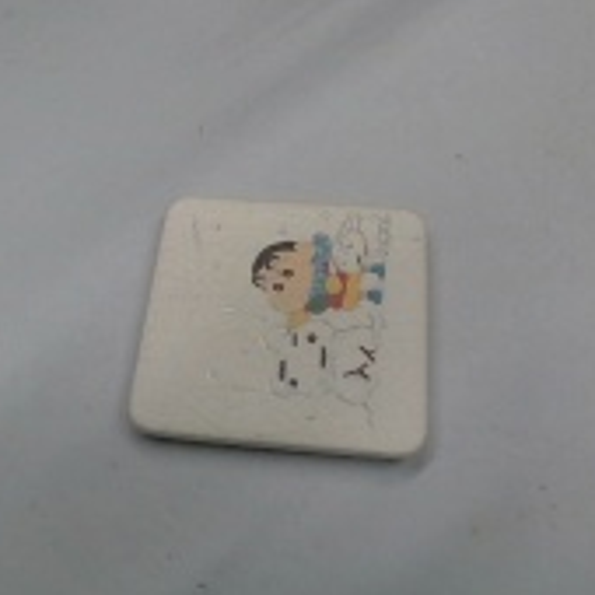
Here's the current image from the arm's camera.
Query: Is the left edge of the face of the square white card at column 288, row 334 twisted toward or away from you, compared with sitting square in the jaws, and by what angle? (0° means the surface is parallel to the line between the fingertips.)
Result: 5° away from me
